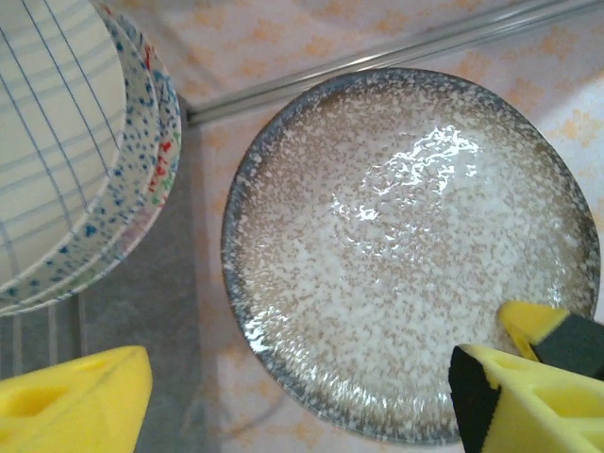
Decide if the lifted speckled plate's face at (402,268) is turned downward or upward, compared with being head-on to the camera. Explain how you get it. Normal (right, down, forward): x=-0.02, y=-0.25, z=-0.97
Result: up
